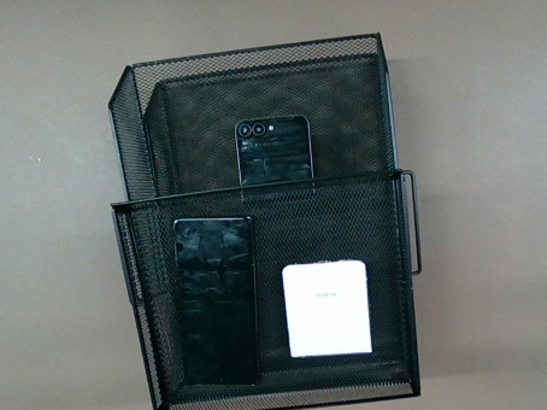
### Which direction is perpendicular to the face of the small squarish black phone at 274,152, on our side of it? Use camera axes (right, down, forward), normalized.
[-0.14, -0.01, -0.99]

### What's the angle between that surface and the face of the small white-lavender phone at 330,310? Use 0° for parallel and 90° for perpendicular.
2 degrees.

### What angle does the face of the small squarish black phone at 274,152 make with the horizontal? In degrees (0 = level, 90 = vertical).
1 degree.

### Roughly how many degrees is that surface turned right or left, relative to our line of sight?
Left by 8 degrees.

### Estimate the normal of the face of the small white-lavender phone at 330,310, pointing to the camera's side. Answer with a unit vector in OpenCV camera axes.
[-0.18, 0.01, -0.98]

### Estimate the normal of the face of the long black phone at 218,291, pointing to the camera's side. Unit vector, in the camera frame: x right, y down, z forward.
[-0.18, 0.02, -0.98]

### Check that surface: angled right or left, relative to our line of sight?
Left.

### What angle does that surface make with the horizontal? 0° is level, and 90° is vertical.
2 degrees.

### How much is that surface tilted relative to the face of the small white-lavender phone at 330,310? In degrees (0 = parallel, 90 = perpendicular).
1 degree.

